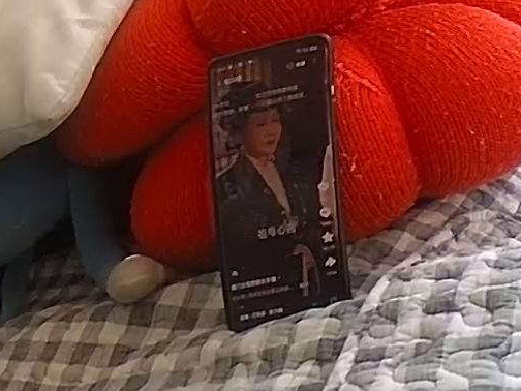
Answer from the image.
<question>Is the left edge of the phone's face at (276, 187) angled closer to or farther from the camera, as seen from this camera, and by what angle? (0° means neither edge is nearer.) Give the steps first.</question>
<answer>Normal (right, down, forward): x=-0.33, y=-0.06, z=-0.94
Result: Farther by 18 deg</answer>
